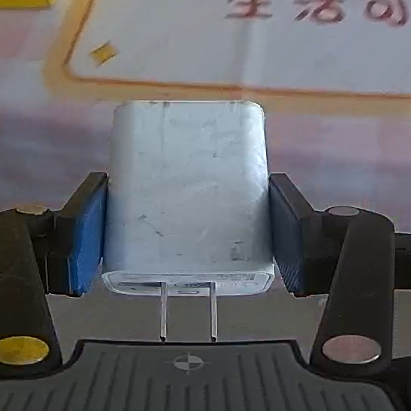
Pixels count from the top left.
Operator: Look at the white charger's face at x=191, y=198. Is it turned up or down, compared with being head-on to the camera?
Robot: up
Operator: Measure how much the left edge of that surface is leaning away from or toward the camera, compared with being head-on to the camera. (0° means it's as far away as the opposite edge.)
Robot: toward by 1 degree
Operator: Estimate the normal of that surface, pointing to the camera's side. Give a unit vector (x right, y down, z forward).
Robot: [0.04, -0.36, -0.93]
